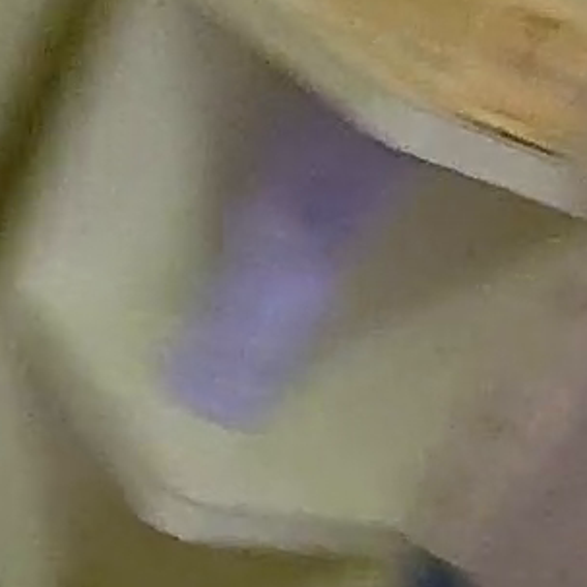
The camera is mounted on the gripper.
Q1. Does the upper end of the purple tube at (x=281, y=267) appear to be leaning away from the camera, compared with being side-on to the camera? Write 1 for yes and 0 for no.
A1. 0

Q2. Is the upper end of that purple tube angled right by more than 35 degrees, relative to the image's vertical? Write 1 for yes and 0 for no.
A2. 0

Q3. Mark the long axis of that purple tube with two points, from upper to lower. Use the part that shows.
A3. (x=348, y=112) and (x=210, y=420)

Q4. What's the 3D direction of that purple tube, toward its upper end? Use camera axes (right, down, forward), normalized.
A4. (0.42, -0.89, -0.16)

